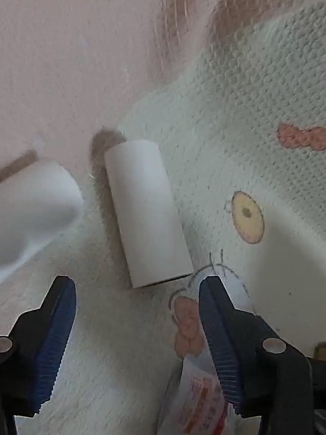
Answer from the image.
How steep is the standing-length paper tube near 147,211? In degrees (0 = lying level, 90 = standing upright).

2°

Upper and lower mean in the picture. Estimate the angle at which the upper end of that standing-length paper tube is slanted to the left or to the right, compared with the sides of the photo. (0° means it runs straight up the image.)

14° left

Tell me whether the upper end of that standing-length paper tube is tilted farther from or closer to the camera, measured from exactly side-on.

farther

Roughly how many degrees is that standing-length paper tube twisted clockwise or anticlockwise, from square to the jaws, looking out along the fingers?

15° anticlockwise

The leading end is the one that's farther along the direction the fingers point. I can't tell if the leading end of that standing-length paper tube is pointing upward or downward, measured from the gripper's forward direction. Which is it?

up

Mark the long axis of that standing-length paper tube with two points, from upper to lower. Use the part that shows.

129,140 and 164,283

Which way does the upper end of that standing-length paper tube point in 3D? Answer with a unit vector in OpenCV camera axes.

x=-0.24, y=-0.95, z=0.22

